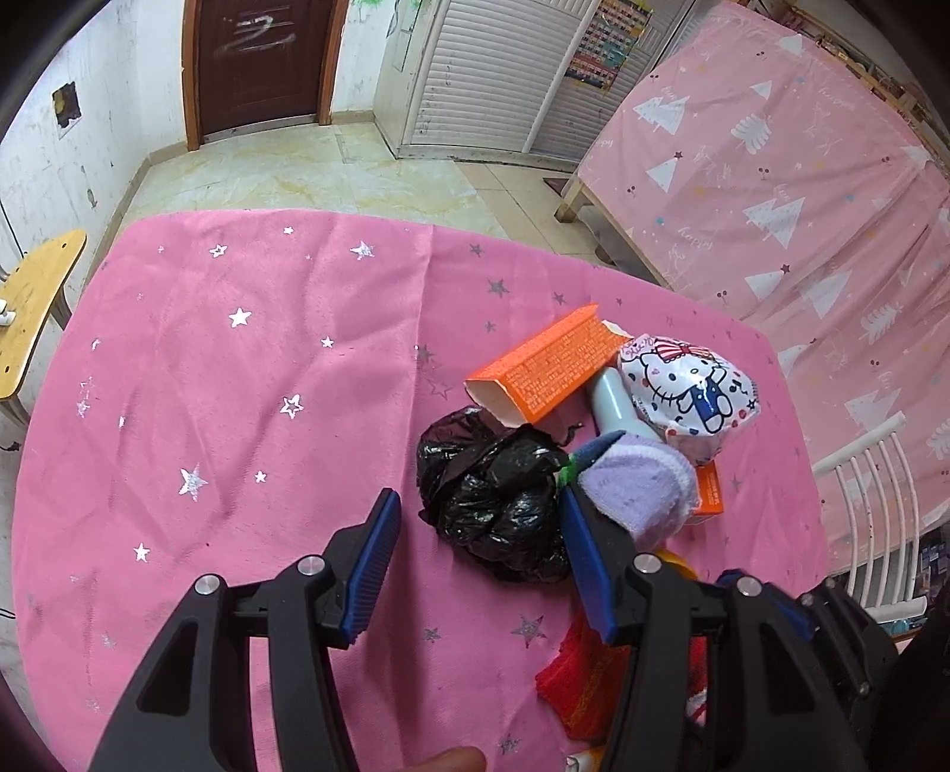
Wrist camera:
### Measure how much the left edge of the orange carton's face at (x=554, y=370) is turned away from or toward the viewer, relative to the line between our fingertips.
17° toward

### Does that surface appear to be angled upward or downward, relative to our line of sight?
up

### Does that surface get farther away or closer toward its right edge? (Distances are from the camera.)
farther away

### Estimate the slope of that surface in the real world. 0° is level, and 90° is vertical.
2°

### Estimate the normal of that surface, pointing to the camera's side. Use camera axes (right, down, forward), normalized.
[0.29, -0.44, -0.85]

